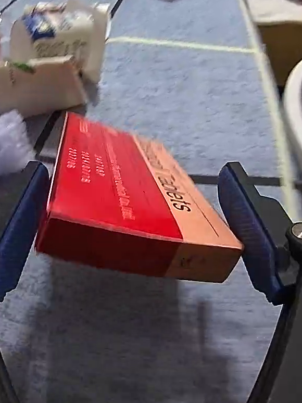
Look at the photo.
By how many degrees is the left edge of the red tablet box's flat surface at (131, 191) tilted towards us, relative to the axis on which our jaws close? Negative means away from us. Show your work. Normal (right, down, forward): [0.31, -0.85, -0.42]
Line between the fingertips: [1.00, -0.01, 0.07]
Result: 16
